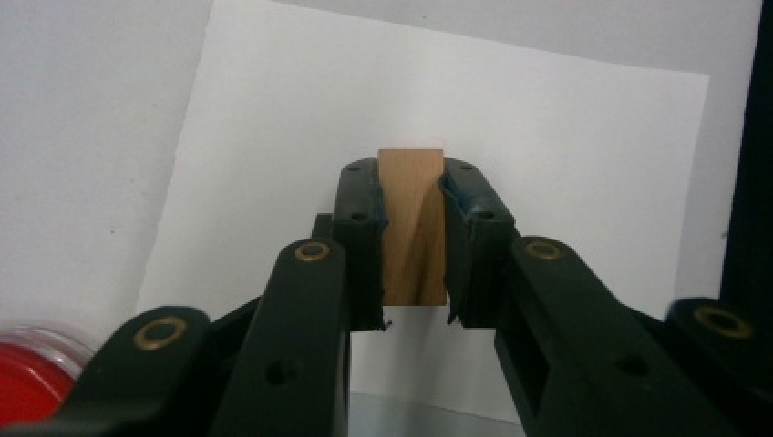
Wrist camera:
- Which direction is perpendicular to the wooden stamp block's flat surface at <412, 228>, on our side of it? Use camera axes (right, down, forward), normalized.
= x=0.01, y=0.03, z=-1.00
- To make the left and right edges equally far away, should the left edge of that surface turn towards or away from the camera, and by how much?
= turn it away from the camera by 4°
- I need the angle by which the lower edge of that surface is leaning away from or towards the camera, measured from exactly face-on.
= away by 3°
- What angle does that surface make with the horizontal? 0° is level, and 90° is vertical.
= 7°
